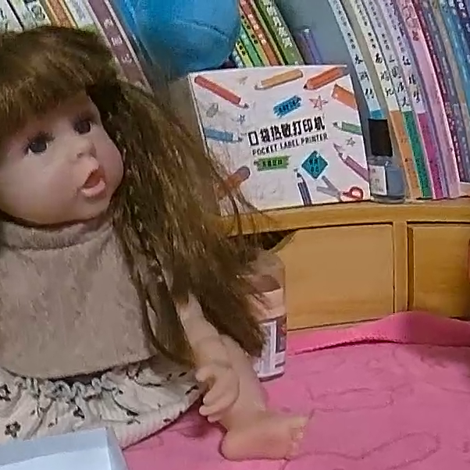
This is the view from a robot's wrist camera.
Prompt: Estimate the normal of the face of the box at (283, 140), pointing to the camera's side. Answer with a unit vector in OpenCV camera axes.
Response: x=0.34, y=0.11, z=-0.93

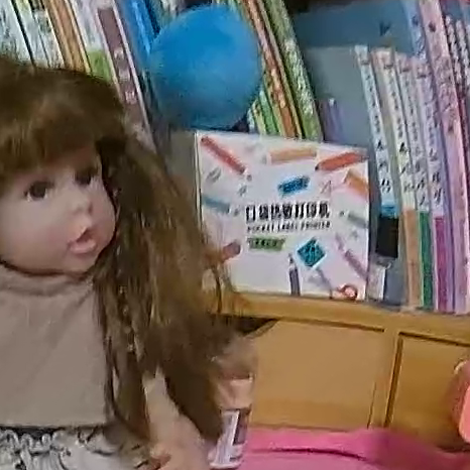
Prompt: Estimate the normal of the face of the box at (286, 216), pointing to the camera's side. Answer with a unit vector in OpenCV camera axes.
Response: x=0.35, y=0.10, z=-0.93

